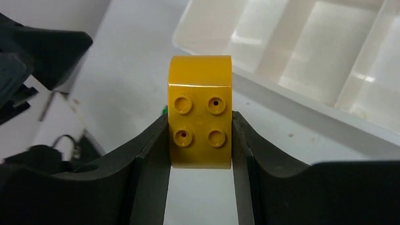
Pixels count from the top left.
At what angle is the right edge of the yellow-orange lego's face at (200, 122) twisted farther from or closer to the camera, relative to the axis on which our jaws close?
2° closer to the camera.
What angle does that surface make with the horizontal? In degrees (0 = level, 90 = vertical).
38°.
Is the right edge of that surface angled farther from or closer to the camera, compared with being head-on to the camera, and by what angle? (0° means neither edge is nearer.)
5° closer to the camera.
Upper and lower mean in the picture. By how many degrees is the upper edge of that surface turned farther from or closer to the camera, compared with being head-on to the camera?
13° closer to the camera.
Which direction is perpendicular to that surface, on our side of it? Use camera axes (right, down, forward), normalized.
x=-0.09, y=0.19, z=-0.98
